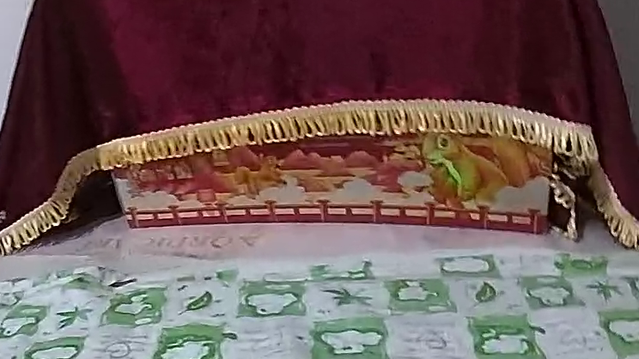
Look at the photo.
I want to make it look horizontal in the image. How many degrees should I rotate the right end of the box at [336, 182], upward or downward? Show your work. Ends: right [554, 189]; left [116, 200]
Result: turn it down by 1 deg
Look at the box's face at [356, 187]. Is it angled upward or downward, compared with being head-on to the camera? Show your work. Normal (right, down, forward): (-0.13, 0.36, -0.92)
Result: down
